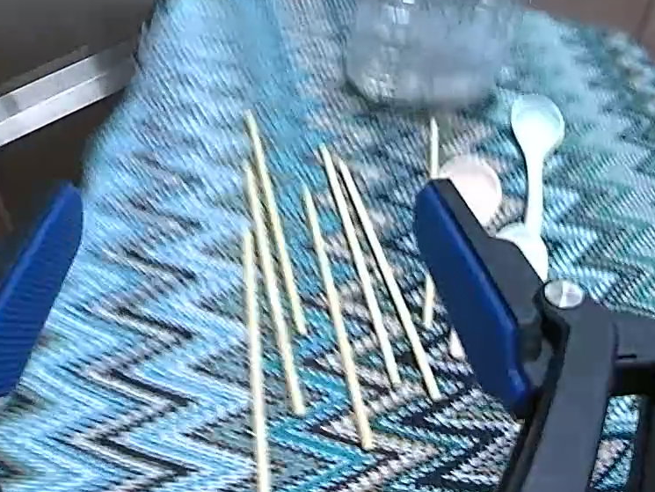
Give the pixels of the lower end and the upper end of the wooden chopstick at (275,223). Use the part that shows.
(302,335) and (248,111)
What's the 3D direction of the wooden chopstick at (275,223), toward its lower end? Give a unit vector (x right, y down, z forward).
(0.25, 0.83, -0.50)
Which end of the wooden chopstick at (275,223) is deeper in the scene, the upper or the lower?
upper
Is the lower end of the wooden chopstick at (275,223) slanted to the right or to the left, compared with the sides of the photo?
right
